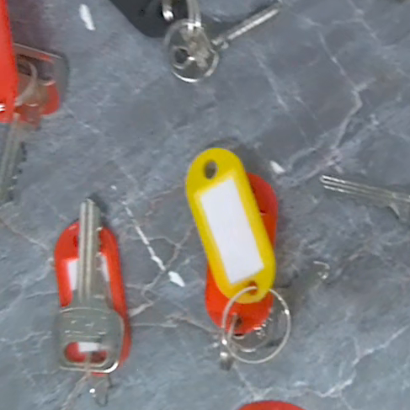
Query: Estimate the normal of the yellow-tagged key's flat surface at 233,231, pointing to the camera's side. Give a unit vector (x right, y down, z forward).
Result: (-0.47, -0.09, -0.88)
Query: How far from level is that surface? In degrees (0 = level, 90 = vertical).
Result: 14°
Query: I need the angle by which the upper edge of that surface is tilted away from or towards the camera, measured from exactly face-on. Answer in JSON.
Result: {"direction": "away", "degrees": 3}
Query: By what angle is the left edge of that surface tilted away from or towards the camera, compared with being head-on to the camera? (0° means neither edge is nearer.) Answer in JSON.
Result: {"direction": "away", "degrees": 25}
